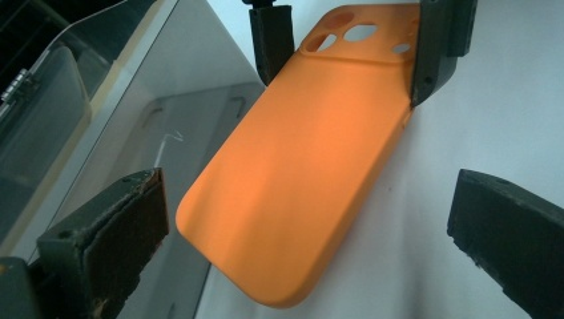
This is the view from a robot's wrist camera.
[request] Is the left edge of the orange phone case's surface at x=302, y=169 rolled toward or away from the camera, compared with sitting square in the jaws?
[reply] away
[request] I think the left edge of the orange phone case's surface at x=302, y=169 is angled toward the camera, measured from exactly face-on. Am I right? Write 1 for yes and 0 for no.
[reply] 0
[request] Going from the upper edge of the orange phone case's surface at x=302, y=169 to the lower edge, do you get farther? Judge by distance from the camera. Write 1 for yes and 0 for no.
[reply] 0
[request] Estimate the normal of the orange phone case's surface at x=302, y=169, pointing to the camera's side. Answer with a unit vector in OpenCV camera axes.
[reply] x=-0.40, y=-0.49, z=-0.77
